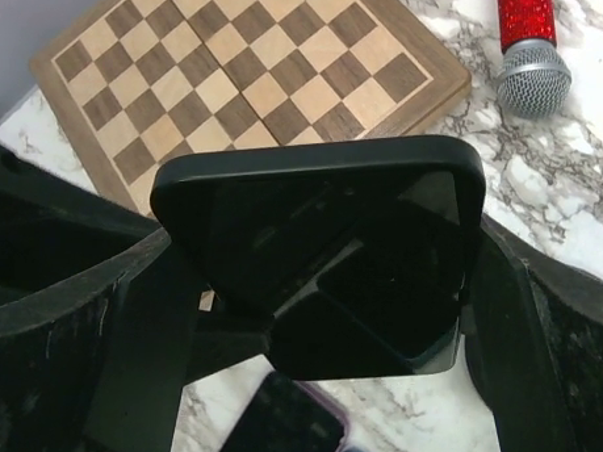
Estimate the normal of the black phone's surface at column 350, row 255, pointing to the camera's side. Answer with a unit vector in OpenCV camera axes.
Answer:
(-0.05, 0.84, -0.55)
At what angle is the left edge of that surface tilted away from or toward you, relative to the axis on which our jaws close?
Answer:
0 deg.
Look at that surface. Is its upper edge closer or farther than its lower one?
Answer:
Closer.
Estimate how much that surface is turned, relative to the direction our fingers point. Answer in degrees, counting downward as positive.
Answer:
-1
